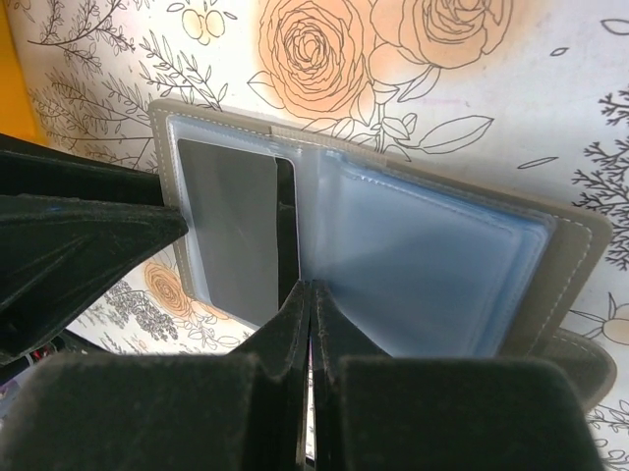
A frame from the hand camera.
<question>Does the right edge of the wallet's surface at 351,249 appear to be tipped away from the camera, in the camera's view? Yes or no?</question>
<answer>no</answer>
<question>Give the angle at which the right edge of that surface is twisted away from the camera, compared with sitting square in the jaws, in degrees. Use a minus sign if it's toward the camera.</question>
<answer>-32</answer>
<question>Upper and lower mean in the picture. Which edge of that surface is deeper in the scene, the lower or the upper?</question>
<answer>lower</answer>
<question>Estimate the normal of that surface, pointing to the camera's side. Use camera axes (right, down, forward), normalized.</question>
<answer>(-0.53, 0.40, -0.75)</answer>
